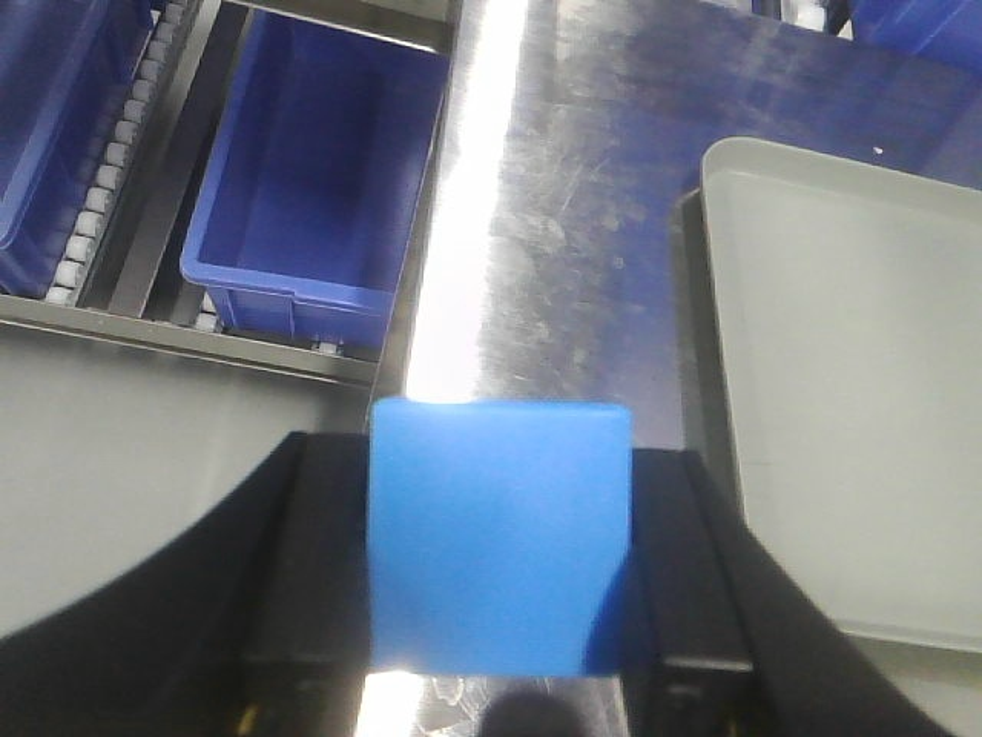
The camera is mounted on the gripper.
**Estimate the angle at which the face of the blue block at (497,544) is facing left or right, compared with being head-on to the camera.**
right by 7 deg

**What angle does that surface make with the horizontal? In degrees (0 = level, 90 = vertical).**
30 deg

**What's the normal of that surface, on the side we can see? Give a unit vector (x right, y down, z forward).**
x=0.10, y=0.01, z=-0.99

